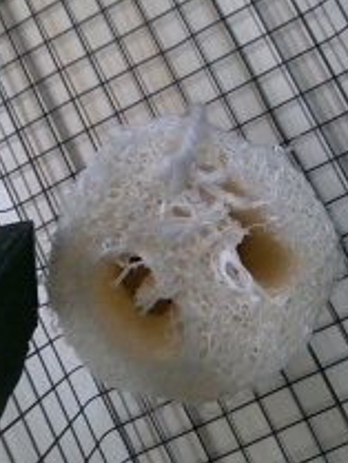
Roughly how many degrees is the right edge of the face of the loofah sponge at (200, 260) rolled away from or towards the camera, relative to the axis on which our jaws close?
Towards the camera by 2°

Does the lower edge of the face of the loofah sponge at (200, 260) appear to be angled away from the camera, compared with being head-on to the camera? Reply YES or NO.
YES

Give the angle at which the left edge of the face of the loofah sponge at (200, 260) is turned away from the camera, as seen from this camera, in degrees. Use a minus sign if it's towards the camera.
-3

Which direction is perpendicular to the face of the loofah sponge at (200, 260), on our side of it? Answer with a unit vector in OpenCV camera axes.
x=0.01, y=0.22, z=-0.98

